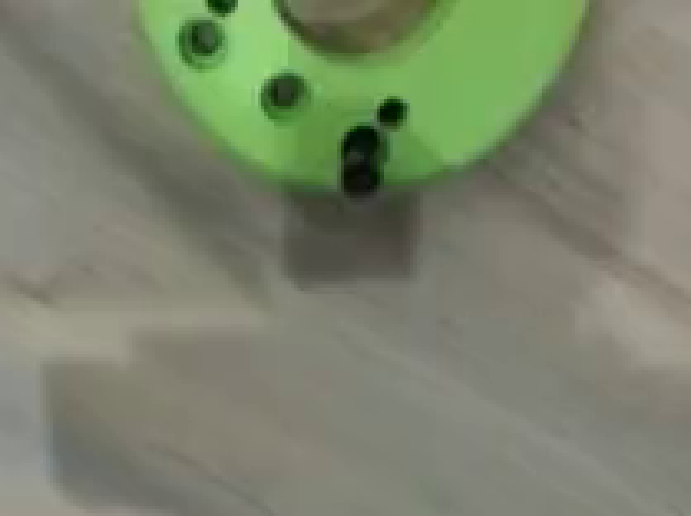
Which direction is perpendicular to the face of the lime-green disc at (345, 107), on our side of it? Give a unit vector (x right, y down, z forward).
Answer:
(0.04, 0.27, -0.96)
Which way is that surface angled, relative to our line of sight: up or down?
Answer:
Down
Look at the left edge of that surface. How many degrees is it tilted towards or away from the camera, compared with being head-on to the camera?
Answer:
3 deg towards
